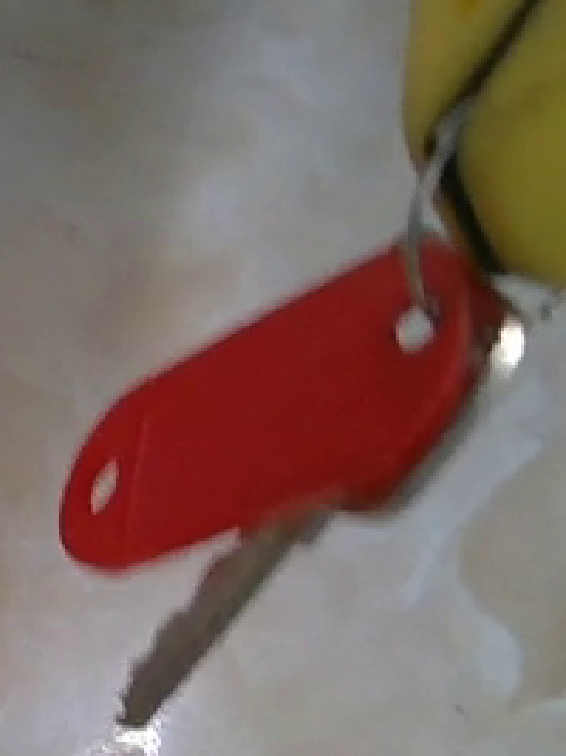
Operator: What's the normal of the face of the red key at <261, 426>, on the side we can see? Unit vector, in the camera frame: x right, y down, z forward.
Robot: [-0.68, -0.36, -0.63]
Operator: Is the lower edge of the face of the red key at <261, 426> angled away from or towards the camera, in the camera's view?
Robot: towards
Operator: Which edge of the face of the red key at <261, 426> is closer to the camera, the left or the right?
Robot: the right edge
